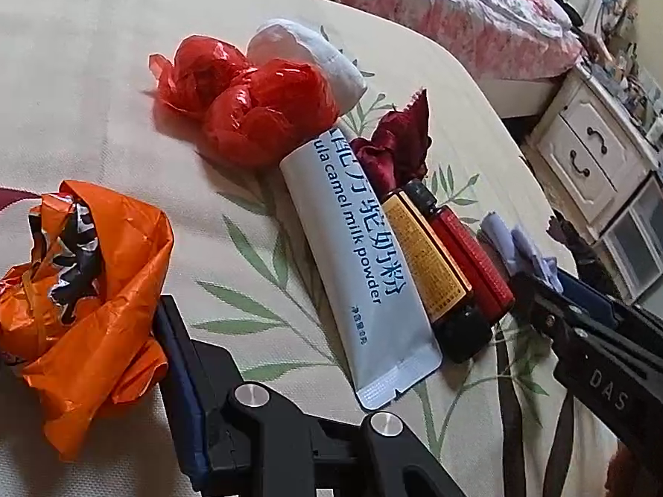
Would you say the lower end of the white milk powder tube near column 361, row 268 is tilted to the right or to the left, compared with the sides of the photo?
right

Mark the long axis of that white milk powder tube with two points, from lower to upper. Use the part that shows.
column 402, row 398 and column 306, row 142

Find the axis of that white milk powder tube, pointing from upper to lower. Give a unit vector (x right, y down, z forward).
x=0.40, y=0.92, z=-0.03

